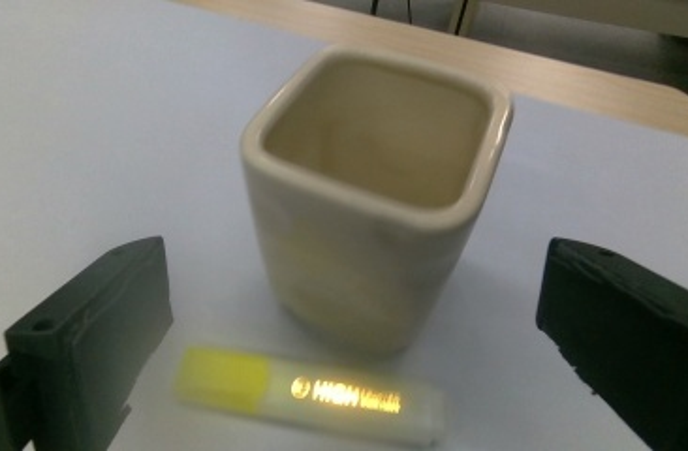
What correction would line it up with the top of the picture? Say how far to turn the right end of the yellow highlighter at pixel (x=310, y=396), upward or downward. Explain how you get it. Ends: right (x=446, y=421); left (x=179, y=370)
Result: turn it upward by 11°
